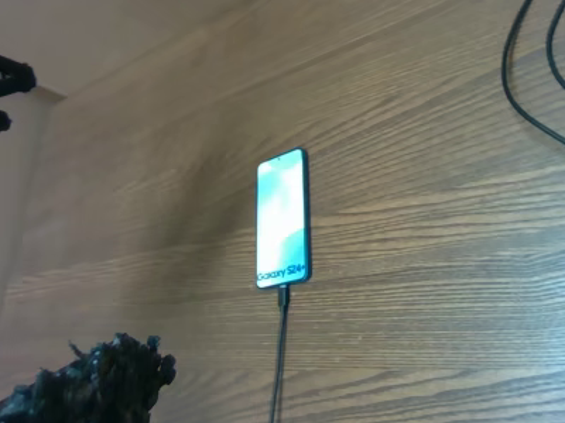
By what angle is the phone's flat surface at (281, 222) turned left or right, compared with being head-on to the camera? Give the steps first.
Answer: Normal (right, down, forward): (-0.67, -0.23, -0.70)
Result: 44° left
